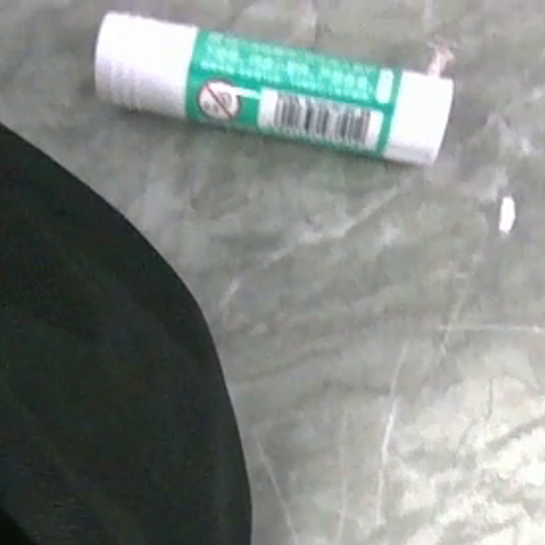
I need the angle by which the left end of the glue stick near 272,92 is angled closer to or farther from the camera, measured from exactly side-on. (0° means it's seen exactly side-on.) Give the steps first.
Ends: left 95,54; right 445,130
Axis, right to left (right, down, forward): (-0.98, -0.21, 0.05)
Result: Farther by 5 degrees.
